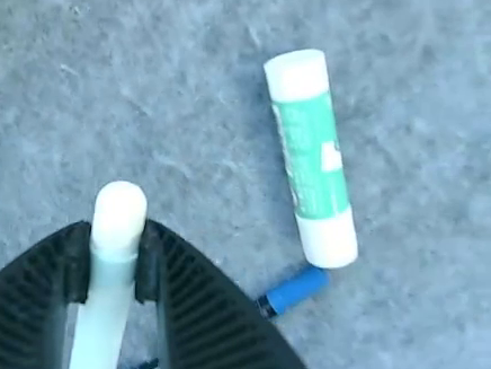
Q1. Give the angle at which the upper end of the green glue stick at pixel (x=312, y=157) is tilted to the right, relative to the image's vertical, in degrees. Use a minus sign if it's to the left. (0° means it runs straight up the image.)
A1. -11

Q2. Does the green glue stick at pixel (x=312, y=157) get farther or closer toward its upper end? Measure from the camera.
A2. closer

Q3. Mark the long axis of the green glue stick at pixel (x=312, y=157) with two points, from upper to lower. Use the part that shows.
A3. (x=292, y=51) and (x=333, y=268)

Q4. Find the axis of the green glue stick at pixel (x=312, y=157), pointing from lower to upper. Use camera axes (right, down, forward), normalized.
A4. x=-0.20, y=-0.87, z=-0.45

